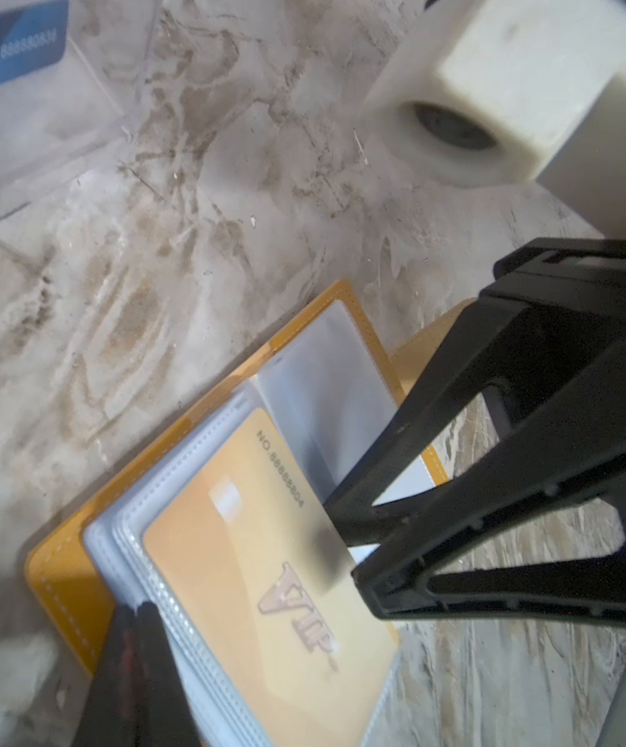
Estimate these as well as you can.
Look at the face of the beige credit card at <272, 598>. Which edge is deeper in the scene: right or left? Right.
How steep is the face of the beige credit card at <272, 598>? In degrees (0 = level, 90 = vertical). 1 degree.
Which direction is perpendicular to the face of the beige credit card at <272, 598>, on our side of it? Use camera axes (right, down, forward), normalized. x=0.79, y=-0.23, z=-0.58
